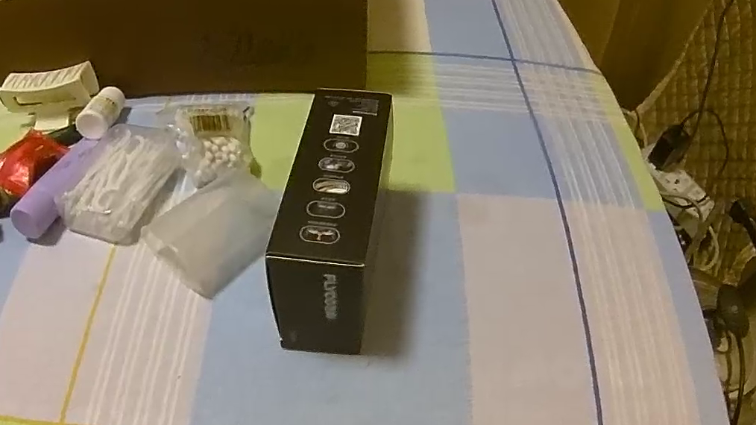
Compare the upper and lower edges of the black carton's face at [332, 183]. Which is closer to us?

lower

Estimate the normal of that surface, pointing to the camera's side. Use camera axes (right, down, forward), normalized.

x=0.04, y=-0.67, z=-0.74

